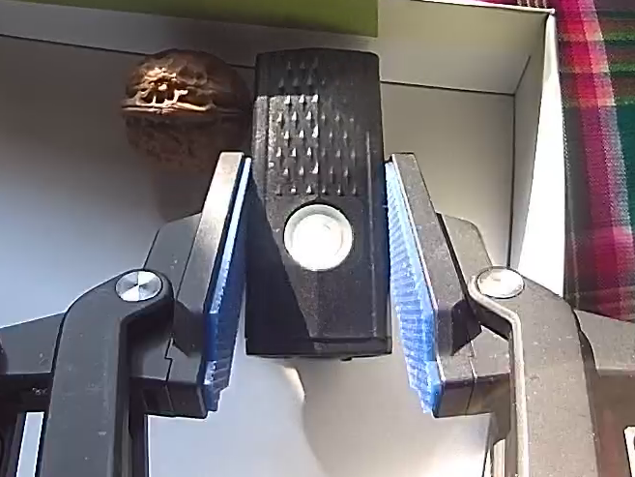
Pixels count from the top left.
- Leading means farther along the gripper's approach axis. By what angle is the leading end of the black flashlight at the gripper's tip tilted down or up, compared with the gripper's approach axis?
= up by 38°
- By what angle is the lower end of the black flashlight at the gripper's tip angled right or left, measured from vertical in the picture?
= 0°
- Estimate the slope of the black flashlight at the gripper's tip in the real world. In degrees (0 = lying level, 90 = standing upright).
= 0°
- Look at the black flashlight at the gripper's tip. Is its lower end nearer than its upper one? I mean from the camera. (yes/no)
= yes
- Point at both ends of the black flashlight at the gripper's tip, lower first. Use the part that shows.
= (316, 359) and (319, 47)
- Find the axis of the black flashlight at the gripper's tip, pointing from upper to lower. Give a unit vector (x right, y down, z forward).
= x=-0.01, y=0.96, z=-0.28
